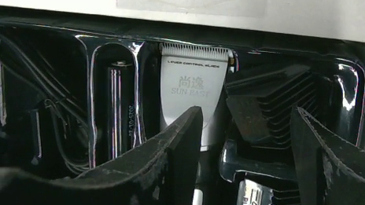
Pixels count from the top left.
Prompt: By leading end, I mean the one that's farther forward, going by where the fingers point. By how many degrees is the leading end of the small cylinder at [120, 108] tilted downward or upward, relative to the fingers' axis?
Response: 52 degrees upward.

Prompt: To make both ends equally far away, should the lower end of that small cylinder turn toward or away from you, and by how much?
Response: Turn it 20 degrees toward me.

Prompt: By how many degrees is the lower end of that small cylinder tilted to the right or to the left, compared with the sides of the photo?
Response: 0 degrees.

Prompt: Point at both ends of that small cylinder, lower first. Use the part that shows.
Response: [120, 158] and [120, 60]

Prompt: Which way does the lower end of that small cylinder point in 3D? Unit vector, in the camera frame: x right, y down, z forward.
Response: x=-0.04, y=0.95, z=0.31

